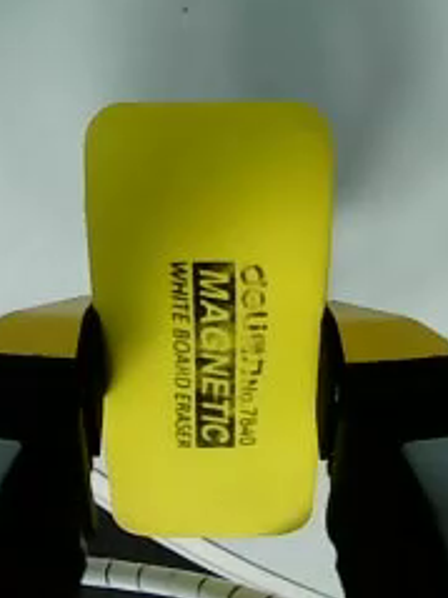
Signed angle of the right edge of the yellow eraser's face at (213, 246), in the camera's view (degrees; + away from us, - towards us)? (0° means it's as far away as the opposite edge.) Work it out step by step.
Normal (right, down, forward): x=0.03, y=0.23, z=-0.97
Result: 0
